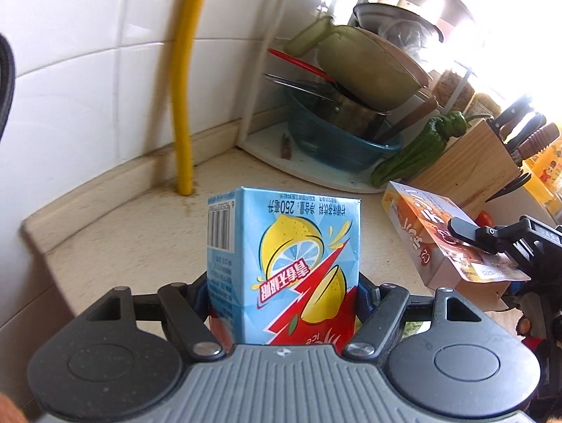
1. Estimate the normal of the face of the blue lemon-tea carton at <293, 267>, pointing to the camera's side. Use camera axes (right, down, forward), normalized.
(0.48, -0.02, -0.88)
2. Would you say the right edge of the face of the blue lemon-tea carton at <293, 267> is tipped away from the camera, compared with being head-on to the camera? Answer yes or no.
Yes.
